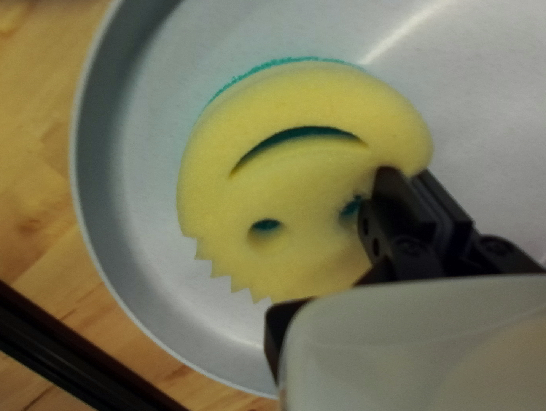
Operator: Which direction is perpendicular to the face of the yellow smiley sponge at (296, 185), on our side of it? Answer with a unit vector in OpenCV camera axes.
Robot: [0.09, 0.54, -0.84]
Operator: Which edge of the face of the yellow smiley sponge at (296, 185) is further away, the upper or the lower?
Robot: Lower.
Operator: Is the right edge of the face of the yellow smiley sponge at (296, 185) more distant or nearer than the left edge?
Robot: More distant.
